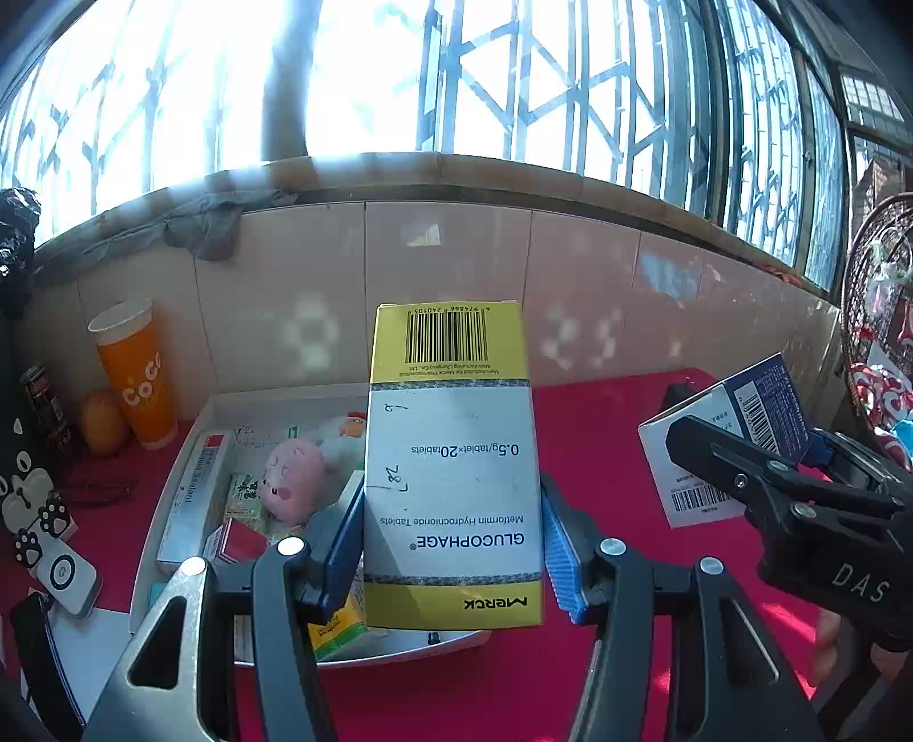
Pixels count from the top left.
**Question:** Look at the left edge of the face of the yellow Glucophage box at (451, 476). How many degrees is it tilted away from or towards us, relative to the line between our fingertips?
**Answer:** 4 degrees away from us

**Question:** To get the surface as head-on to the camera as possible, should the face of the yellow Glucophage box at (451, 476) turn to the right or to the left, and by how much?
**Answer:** Turn it 3 degrees to the right

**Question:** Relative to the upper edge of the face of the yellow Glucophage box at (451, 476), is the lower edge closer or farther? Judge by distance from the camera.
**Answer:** Closer

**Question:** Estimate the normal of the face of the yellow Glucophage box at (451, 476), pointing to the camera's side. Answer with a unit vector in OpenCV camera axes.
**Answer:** (-0.04, -0.43, -0.90)

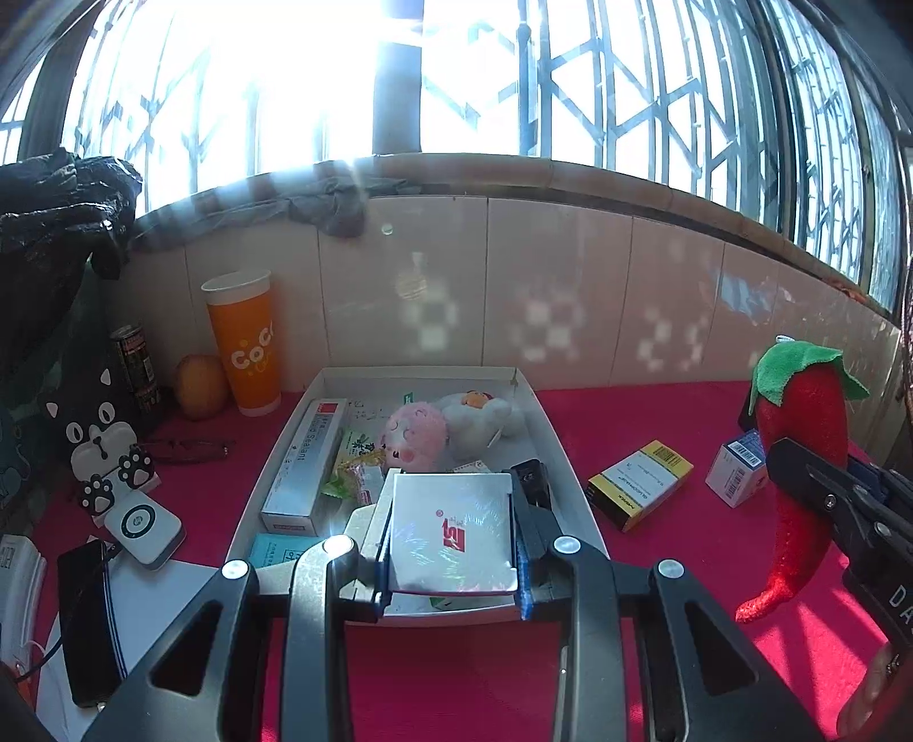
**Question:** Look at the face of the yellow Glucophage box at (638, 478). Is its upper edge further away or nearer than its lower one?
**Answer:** Further away

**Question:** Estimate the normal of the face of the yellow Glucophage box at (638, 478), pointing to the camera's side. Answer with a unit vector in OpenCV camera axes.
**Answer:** (0.01, -0.90, -0.44)

